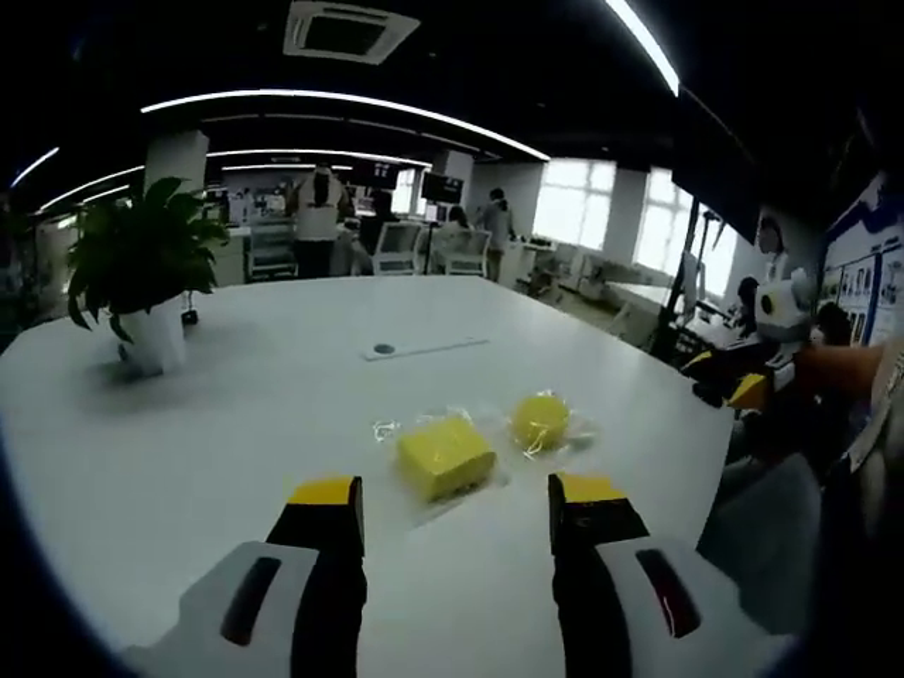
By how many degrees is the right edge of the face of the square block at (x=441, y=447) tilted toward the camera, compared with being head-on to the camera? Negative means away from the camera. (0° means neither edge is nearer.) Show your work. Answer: Normal (right, down, forward): [0.11, -0.92, -0.37]
Result: -8
